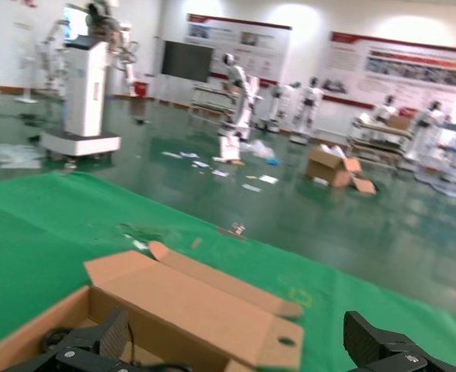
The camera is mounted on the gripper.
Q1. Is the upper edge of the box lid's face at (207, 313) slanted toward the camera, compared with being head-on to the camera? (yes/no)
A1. No.

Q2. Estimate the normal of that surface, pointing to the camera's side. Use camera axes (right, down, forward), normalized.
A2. x=0.30, y=-0.95, z=-0.03

